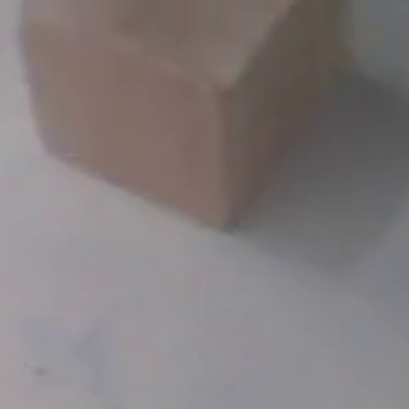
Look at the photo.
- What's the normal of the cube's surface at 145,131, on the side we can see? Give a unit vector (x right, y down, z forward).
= x=-0.53, y=0.72, z=-0.45
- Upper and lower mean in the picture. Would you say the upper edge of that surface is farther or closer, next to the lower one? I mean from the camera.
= Closer
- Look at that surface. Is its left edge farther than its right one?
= Yes
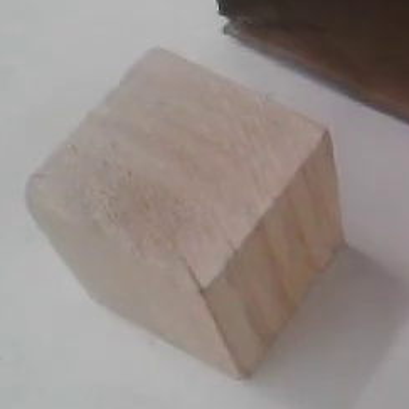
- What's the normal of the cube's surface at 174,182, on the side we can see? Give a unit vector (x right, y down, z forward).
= x=-0.20, y=-0.55, z=-0.81
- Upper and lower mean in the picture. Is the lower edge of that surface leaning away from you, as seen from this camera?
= No
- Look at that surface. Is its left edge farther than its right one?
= Yes
